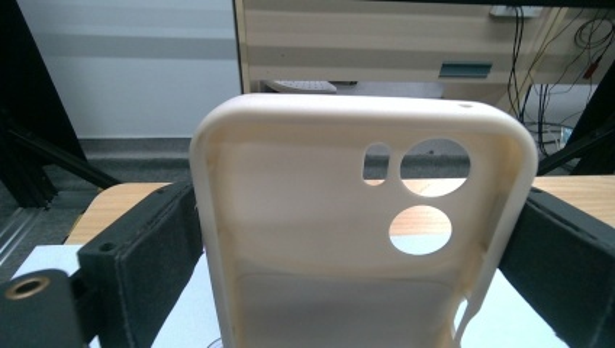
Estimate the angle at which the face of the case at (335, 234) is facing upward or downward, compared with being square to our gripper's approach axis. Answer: down by 9°
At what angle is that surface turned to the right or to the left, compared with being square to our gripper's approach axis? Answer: left by 2°
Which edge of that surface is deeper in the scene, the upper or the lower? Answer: lower
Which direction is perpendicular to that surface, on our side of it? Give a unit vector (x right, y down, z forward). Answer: [-0.03, 0.45, -0.89]
